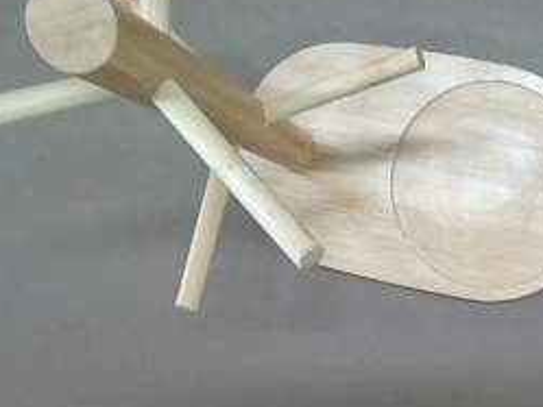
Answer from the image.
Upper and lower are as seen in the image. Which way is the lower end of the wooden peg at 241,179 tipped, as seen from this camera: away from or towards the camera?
Towards.
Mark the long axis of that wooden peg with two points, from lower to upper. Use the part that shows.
315,263 and 159,87
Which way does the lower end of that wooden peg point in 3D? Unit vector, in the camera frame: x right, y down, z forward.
x=0.57, y=0.64, z=-0.52
